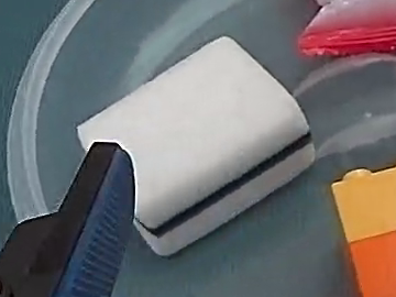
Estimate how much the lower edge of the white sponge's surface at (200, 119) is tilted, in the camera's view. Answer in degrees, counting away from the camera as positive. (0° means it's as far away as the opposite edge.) -38
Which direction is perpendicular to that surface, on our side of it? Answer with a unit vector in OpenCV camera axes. [-0.22, -0.57, -0.79]
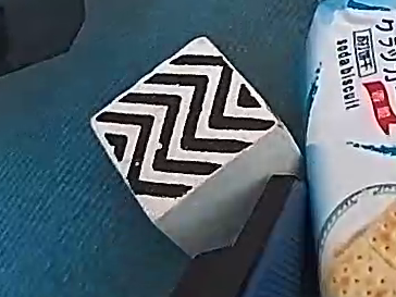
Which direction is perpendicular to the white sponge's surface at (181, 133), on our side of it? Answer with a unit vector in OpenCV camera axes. [-0.41, -0.50, -0.76]
